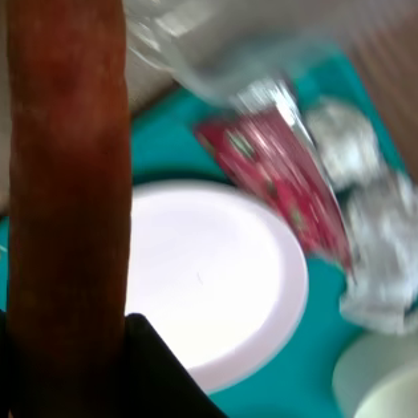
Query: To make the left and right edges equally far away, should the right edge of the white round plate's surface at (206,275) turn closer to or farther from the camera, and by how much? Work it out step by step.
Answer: Normal (right, down, forward): x=0.26, y=0.50, z=-0.82
Result: turn it closer to the camera by 18°
